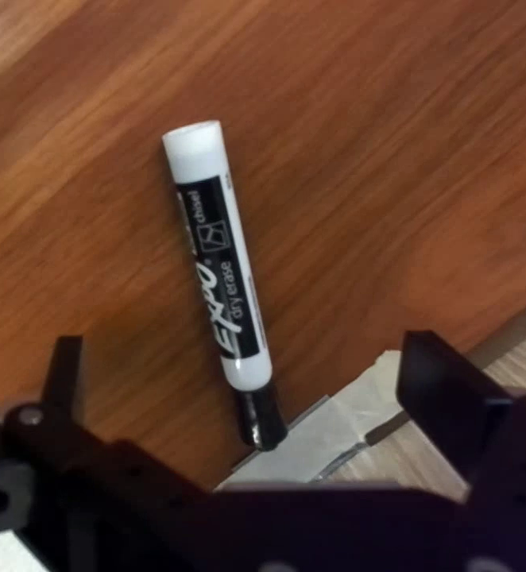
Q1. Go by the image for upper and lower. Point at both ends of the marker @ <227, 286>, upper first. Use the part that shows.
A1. <190, 124> and <266, 451>

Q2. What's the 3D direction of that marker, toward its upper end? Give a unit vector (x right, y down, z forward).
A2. (-0.18, -0.89, -0.42)

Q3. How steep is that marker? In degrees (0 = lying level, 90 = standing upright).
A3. 4 degrees

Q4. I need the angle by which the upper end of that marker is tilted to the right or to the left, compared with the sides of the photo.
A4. to the left by 13 degrees

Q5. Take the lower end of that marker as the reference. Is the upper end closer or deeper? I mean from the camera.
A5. closer

